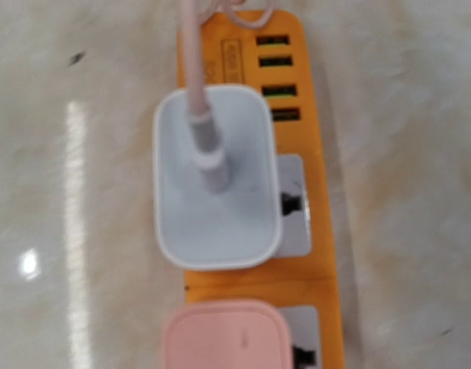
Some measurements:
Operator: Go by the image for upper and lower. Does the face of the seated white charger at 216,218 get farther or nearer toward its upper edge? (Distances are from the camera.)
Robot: Farther.
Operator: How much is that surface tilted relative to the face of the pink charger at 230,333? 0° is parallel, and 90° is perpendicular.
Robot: 4 degrees.
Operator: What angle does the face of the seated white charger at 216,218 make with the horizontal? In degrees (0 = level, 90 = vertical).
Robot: 2 degrees.
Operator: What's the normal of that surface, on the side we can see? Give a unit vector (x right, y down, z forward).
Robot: (0.01, -0.23, -0.97)
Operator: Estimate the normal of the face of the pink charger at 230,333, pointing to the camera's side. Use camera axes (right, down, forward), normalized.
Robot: (0.01, -0.30, -0.95)
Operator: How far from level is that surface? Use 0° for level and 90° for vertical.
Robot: 3 degrees.
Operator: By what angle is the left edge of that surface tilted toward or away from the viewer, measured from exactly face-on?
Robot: 0 degrees.
